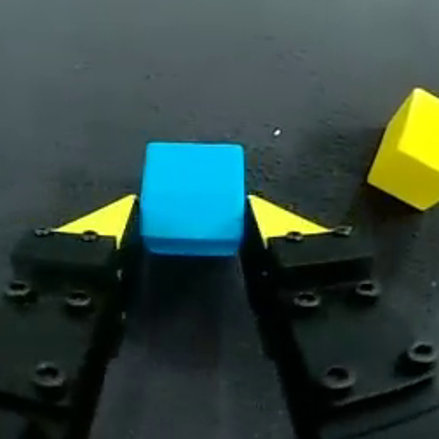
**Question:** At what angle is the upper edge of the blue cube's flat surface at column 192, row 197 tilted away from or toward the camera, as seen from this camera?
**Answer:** Away from the camera by 21°.

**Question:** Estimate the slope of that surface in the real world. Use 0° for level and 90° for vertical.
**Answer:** 4°.

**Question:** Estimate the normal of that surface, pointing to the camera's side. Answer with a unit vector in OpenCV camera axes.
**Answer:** [0.03, -0.30, -0.95]

